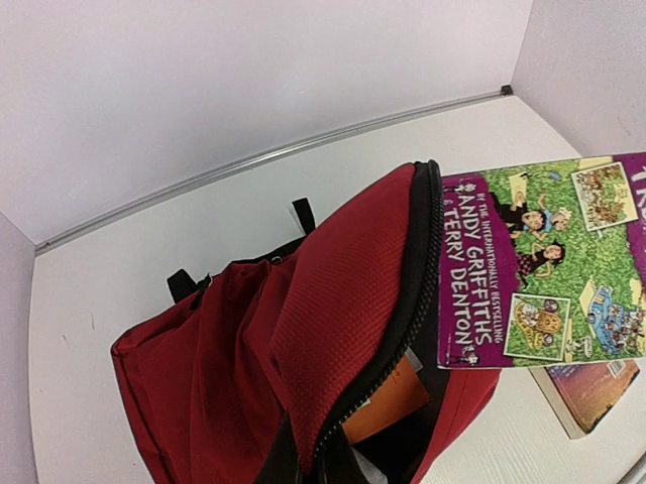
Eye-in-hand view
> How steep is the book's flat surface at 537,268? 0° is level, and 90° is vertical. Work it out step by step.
Normal (right, down, forward): x=-0.46, y=-0.14, z=-0.87
Up: x=-0.07, y=-0.54, z=-0.84
Result: 33°.
